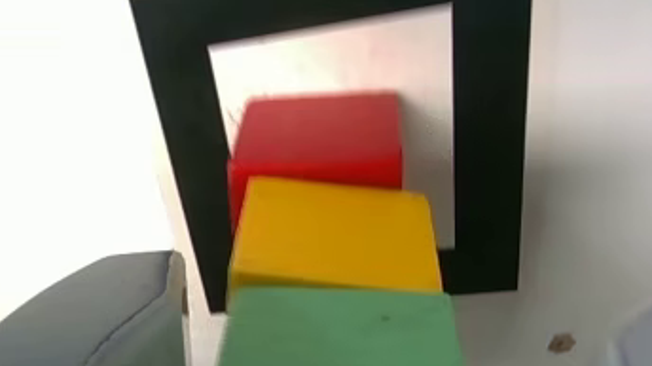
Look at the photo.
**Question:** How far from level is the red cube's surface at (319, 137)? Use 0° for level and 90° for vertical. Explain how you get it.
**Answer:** Normal (right, down, forward): (-0.02, -0.88, -0.47)
Up: (-0.02, 0.47, -0.88)
Result: 90 deg

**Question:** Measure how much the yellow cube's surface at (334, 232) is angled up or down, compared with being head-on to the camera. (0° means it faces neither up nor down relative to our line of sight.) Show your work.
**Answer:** Normal (right, down, forward): (0.07, -0.88, -0.47)
Result: Up by 59 deg

